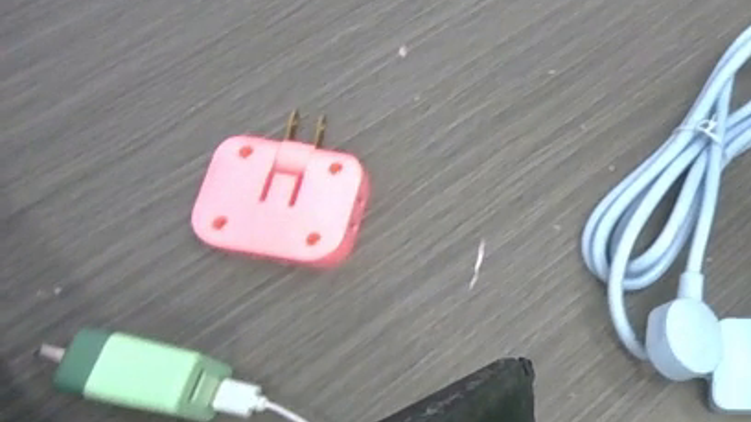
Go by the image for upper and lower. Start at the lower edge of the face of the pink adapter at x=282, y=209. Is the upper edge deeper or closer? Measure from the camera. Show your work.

Normal (right, down, forward): (-0.23, -0.33, -0.92)
Result: deeper

